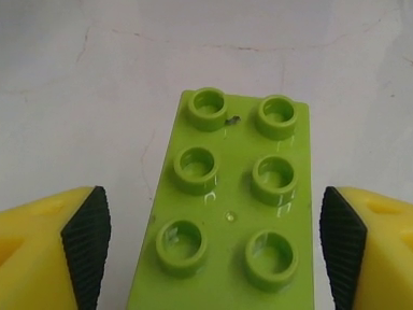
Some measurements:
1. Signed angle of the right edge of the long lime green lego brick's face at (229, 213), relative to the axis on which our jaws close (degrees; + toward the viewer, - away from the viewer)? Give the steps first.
Normal (right, down, forward): [-0.02, -0.54, -0.84]
Line between the fingertips: [1.00, -0.01, -0.02]
Result: 0
